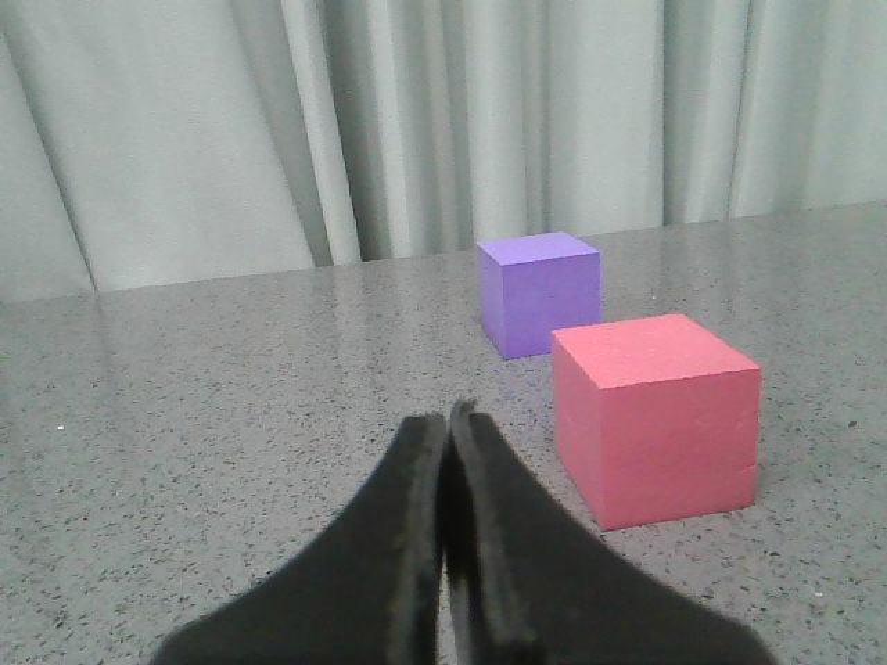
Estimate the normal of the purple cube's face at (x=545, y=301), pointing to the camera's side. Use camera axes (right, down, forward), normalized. x=0.18, y=0.33, z=-0.92
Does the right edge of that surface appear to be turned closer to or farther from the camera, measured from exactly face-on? Farther
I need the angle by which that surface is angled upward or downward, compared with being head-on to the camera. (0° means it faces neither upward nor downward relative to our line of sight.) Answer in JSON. {"direction": "down", "degrees": 18}
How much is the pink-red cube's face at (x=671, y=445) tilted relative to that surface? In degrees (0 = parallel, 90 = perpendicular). 4°
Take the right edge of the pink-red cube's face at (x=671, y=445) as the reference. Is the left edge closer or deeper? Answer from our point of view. Closer
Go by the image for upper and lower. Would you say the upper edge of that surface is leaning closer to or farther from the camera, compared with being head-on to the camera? Closer
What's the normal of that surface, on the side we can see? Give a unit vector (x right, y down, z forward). x=0.12, y=0.32, z=-0.94
